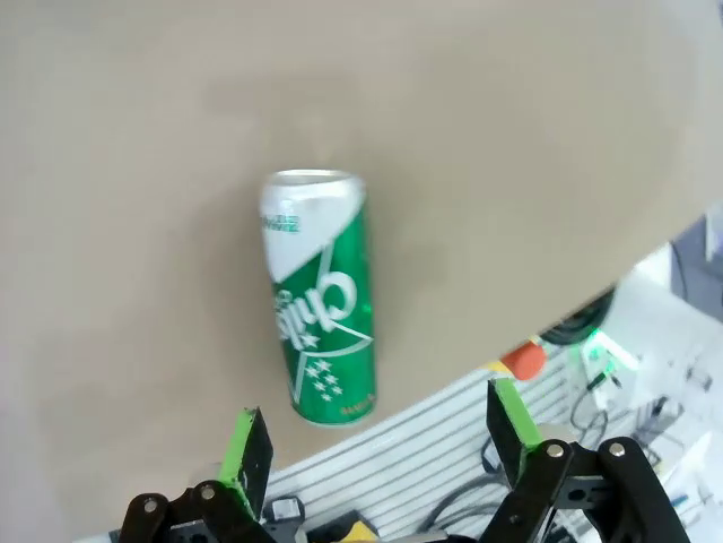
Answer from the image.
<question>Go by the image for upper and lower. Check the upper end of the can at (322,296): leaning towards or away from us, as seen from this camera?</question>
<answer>Towards</answer>
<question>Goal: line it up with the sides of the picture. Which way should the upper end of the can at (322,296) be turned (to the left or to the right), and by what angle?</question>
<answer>Turn it 7° right</answer>
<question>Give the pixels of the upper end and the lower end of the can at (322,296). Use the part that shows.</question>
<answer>(307,168) and (340,424)</answer>
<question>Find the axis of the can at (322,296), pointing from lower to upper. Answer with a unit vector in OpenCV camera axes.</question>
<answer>[-0.08, -0.94, -0.34]</answer>
